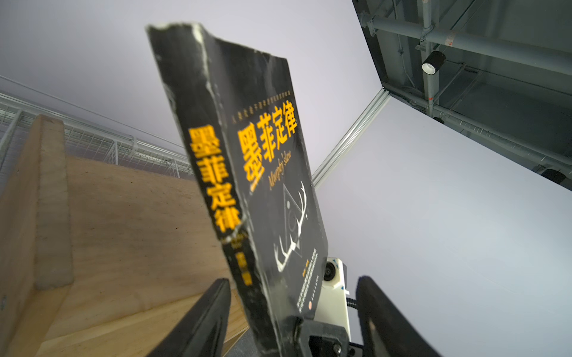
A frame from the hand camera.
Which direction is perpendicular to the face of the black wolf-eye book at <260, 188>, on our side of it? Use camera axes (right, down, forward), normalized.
[0.94, -0.06, -0.33]

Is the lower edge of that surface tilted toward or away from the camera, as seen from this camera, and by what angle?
5° toward

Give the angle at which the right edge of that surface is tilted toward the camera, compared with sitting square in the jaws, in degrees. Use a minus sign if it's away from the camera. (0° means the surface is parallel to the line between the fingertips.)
-70

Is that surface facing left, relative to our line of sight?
nope

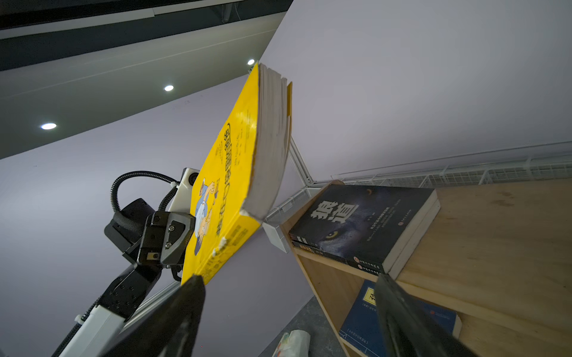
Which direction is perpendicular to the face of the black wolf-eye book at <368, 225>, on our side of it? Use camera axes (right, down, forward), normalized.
[-0.48, -0.85, -0.20]

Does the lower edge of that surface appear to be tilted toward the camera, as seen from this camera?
yep

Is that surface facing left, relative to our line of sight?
yep

